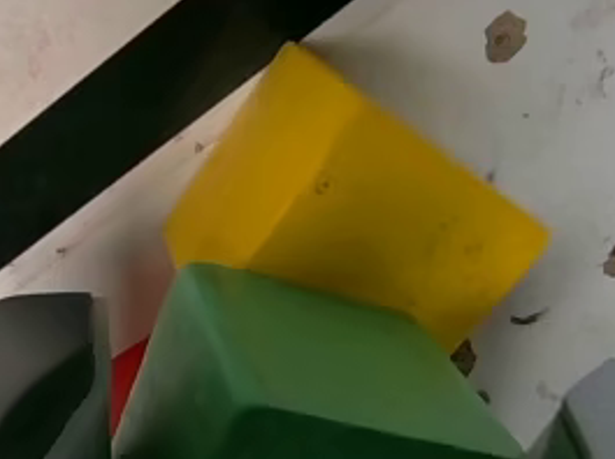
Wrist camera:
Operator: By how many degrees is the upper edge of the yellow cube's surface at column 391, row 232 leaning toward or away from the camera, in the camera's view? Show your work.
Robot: Normal (right, down, forward): [0.30, 0.34, -0.89]
Result: 22 degrees toward
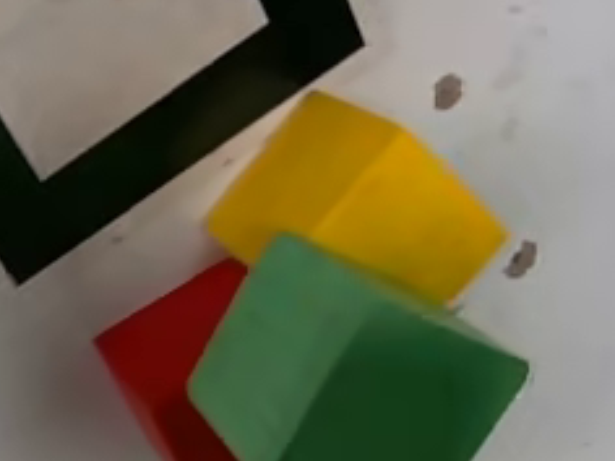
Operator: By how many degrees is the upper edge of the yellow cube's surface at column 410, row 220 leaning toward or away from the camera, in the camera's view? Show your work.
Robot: Normal (right, down, forward): [0.50, 0.22, -0.84]
Result: 15 degrees toward
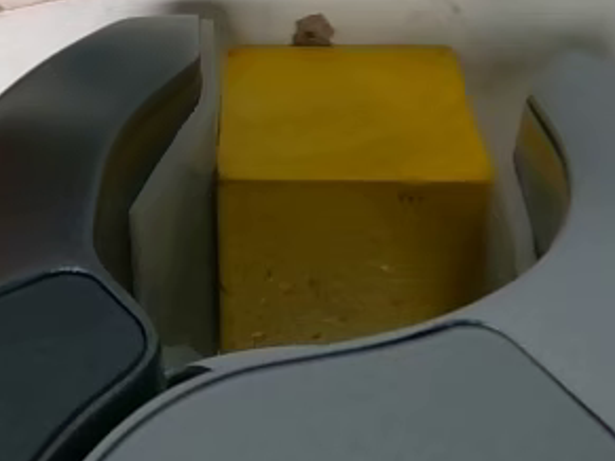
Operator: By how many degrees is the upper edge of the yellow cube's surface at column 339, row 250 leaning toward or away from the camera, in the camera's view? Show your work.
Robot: Normal (right, down, forward): [0.03, 0.49, -0.87]
Result: 30 degrees toward
